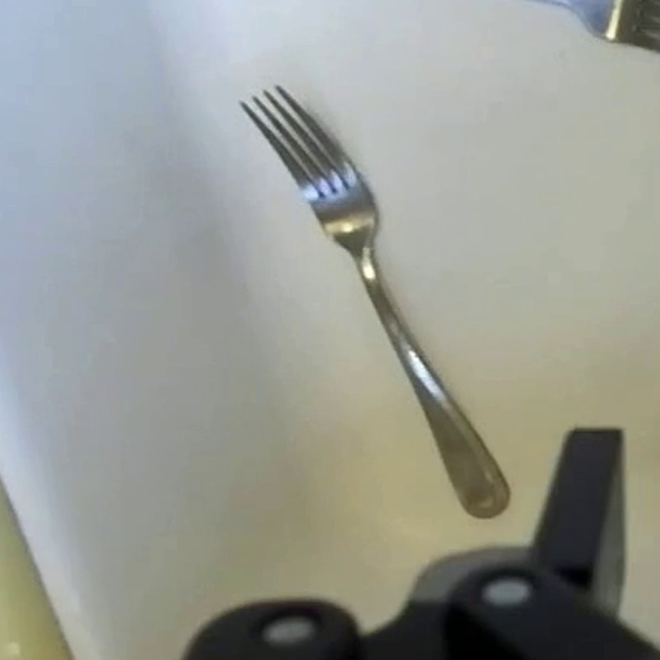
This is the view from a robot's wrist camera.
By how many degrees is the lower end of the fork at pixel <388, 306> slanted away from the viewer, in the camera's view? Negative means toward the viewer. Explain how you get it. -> Ends: lower <492, 517>; upper <279, 84>
Axis, upper to lower (right, down, forward): (0.43, 0.89, 0.12)
Result: 7
